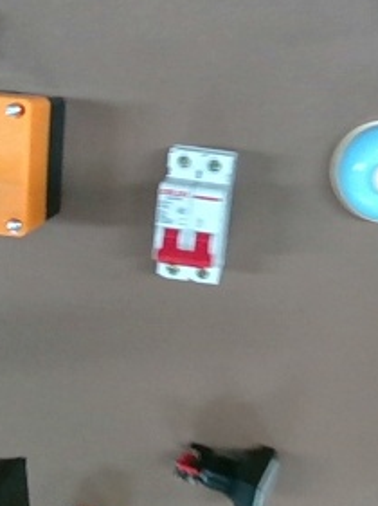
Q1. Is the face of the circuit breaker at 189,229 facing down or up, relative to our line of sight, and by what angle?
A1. Down by 8°.

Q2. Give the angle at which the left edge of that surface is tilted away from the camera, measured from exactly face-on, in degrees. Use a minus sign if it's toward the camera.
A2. 8

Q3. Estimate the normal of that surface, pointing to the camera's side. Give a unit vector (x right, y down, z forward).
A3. [-0.13, 0.17, -0.98]

